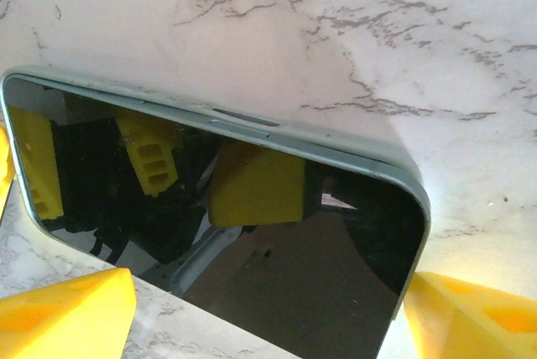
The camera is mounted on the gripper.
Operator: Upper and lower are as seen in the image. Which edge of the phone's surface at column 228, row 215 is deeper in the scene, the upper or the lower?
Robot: lower
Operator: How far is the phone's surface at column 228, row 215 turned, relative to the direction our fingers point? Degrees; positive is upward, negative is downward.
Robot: 3
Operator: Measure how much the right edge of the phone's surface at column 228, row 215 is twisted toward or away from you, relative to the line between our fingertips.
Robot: toward by 19°
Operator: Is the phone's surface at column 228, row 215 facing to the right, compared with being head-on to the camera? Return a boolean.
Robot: false
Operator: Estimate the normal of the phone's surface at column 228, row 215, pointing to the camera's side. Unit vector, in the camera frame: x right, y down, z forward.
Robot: x=-0.34, y=0.40, z=-0.85
